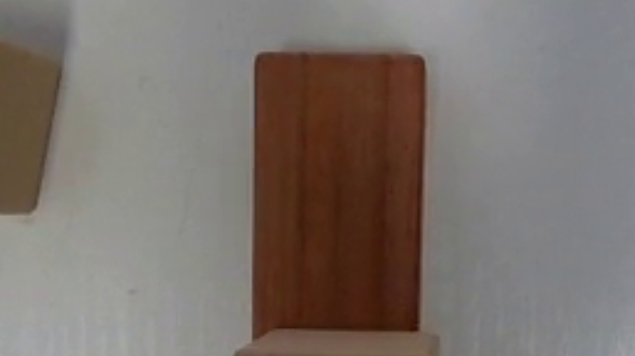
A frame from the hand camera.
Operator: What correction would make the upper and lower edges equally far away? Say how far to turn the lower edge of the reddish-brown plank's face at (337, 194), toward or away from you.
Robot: Turn it away from me by 1 deg.
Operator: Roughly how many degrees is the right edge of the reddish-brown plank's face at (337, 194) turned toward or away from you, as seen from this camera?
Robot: Toward me by 7 deg.
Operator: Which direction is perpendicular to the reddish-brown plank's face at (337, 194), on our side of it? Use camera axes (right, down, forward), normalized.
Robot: x=-0.15, y=-0.03, z=-0.99
